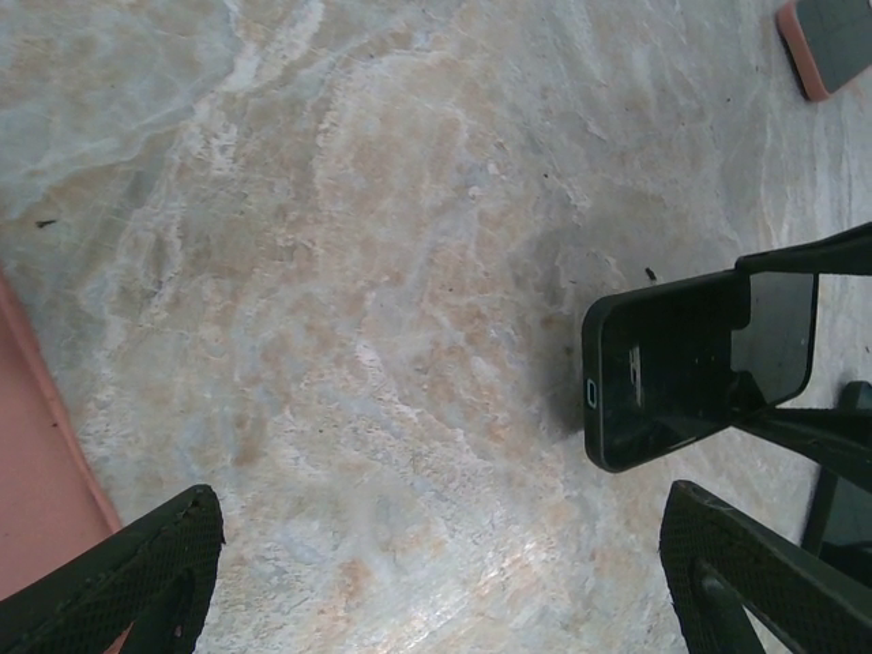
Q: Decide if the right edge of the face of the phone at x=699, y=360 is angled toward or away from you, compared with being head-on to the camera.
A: Away.
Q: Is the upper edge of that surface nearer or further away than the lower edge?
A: Nearer.
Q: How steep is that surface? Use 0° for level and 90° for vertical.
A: 15°.
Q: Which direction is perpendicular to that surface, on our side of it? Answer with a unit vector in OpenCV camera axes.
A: x=0.43, y=0.14, z=-0.89
